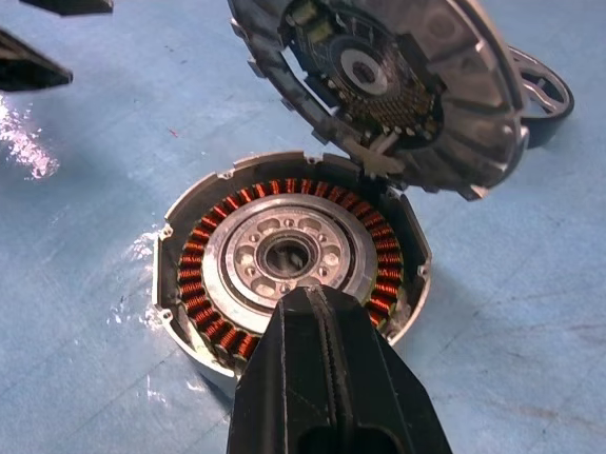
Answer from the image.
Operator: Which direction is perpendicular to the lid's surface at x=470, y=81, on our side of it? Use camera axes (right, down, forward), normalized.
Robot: (-0.72, 0.69, -0.12)
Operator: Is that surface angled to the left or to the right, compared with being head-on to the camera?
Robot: To the left.
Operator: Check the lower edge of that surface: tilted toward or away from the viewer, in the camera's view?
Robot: Away from the viewer.
